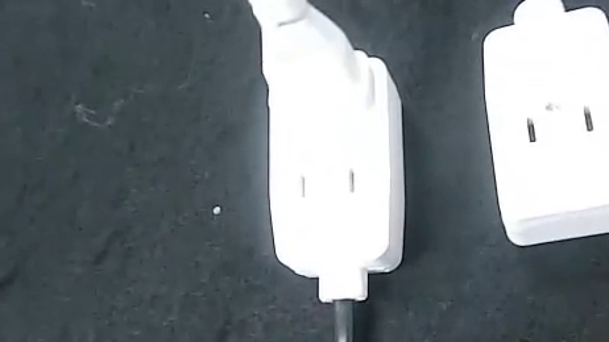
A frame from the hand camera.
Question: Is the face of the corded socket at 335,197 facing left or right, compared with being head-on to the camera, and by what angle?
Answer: left by 16°

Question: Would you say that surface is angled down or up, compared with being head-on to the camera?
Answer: up

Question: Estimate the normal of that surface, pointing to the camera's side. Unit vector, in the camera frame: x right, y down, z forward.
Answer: x=-0.31, y=-0.26, z=-0.92

